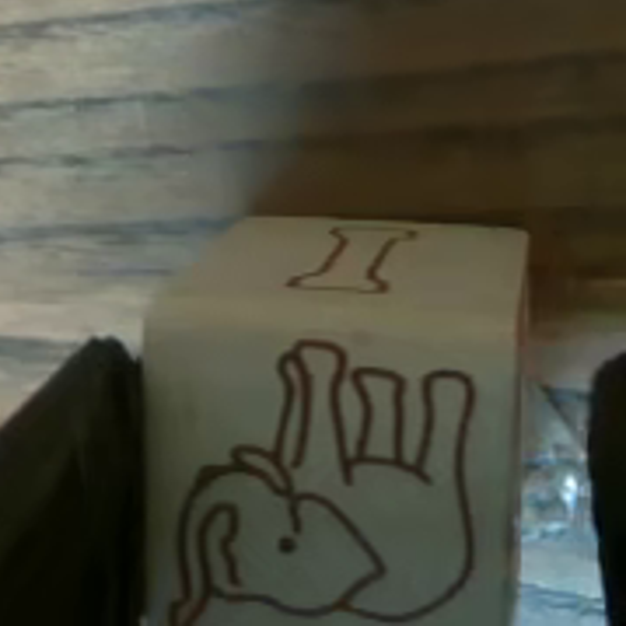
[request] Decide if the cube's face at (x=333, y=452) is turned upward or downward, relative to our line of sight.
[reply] Downward
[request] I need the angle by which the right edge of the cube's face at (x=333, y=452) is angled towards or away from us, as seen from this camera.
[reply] 10 deg towards us
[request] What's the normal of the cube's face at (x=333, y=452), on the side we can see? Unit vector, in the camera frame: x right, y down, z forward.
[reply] (-0.18, 0.18, -0.97)
